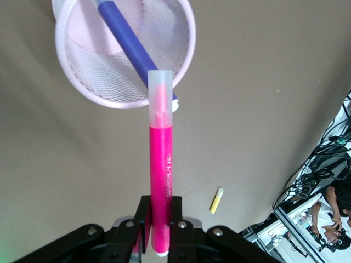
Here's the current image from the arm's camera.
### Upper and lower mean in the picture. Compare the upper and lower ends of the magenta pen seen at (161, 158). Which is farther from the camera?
lower

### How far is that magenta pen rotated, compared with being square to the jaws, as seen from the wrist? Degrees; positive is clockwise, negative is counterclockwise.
1

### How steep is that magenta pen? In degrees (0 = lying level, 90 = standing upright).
26 deg

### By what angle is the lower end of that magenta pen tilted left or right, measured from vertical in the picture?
0 deg

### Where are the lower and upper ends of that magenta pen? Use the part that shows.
(161, 256) and (160, 70)

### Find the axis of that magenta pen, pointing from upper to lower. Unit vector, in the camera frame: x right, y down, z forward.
[-0.01, 0.97, 0.26]

